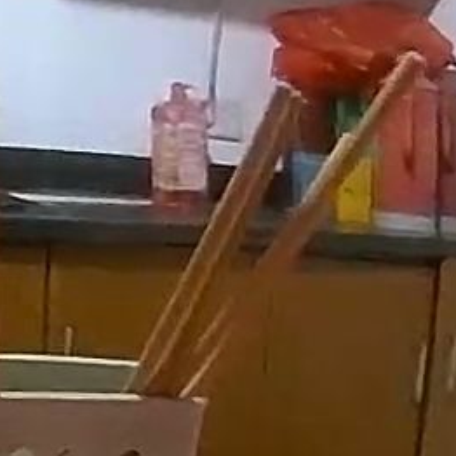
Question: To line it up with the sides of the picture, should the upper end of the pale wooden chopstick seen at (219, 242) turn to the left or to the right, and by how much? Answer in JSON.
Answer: {"turn": "left", "degrees": 27}

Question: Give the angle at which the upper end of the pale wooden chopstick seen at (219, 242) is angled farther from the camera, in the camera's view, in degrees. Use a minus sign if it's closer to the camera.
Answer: -3

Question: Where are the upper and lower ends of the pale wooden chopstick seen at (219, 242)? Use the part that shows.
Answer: (292, 89) and (138, 393)

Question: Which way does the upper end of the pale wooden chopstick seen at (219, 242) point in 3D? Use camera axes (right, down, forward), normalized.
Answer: (0.48, -0.87, -0.03)

